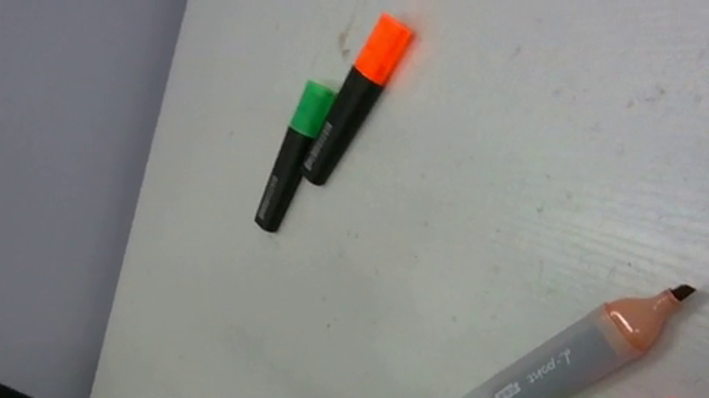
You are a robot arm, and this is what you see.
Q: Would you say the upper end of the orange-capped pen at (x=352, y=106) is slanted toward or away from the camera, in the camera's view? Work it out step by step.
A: Ends: upper (x=400, y=22); lower (x=310, y=181)
Axis, lower to upper (right, down, forward): [0.51, -0.81, -0.30]
Result: Toward.
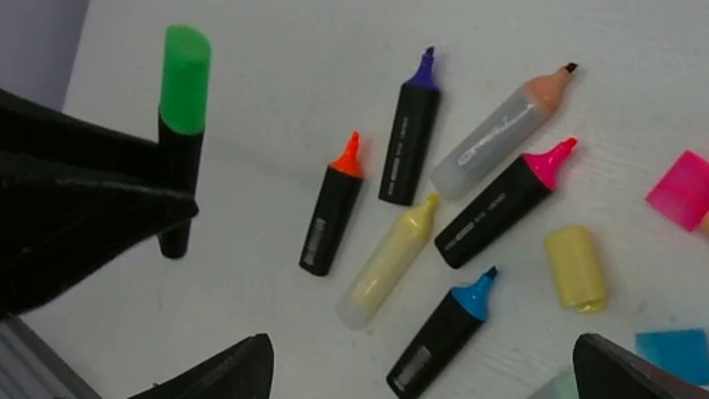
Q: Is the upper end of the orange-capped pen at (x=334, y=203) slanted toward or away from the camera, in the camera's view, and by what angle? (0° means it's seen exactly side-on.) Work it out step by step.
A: Ends: upper (x=358, y=133); lower (x=311, y=273)
Axis, lower to upper (right, down, forward): [0.32, -0.94, -0.09]
Result: Toward by 6 degrees.
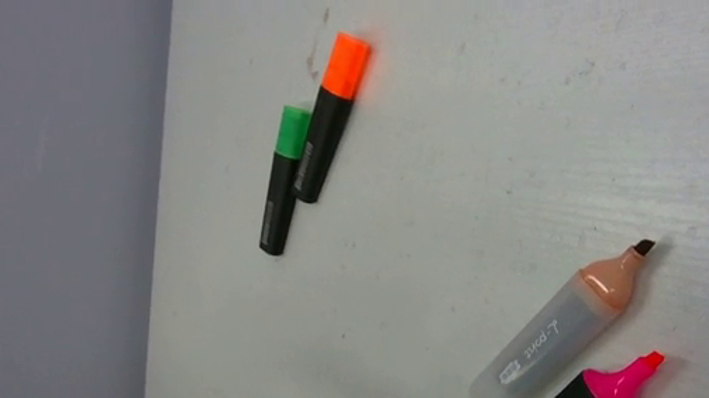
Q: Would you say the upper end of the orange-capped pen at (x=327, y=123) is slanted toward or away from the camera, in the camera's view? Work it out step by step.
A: Ends: upper (x=354, y=37); lower (x=303, y=201)
Axis, lower to upper (right, down, forward): [0.33, -0.90, -0.30]
Result: Toward.
